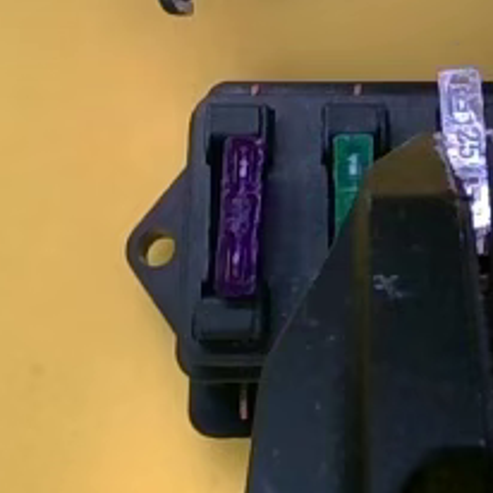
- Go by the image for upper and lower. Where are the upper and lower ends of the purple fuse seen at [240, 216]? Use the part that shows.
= [246, 136] and [233, 298]
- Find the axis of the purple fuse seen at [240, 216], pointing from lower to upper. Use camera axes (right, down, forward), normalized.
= [0.06, -0.97, 0.23]
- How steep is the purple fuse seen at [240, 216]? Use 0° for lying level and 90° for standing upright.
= 4 degrees
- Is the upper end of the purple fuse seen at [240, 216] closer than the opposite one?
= No
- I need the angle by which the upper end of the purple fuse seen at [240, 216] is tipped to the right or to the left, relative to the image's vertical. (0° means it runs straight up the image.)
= 5 degrees right
